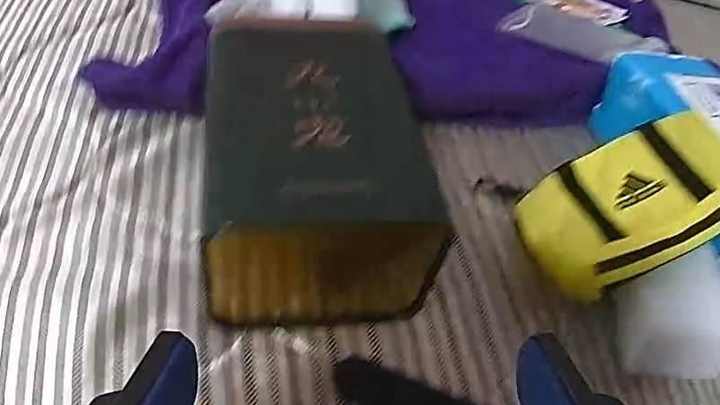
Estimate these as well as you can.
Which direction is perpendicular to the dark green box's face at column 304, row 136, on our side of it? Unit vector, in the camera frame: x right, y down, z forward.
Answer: (0.14, -0.65, -0.75)
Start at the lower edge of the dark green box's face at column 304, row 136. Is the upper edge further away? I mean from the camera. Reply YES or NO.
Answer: YES
